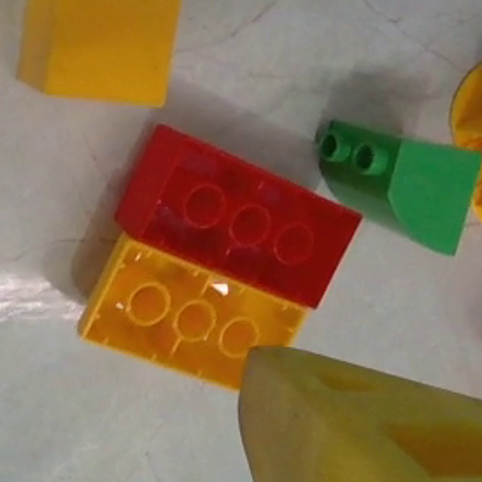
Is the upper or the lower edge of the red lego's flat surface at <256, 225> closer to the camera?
upper
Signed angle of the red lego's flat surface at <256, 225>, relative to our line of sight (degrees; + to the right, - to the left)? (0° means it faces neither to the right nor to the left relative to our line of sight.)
28
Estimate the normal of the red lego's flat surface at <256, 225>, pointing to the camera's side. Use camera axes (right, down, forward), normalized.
(0.43, 0.32, -0.85)
